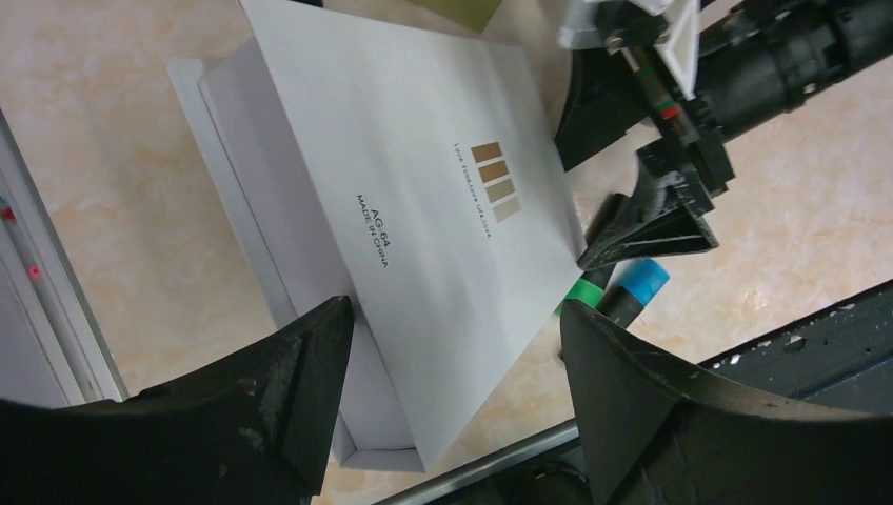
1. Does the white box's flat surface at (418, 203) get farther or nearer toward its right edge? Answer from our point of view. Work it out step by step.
Normal (right, down, forward): (0.79, -0.20, -0.58)
Result: farther
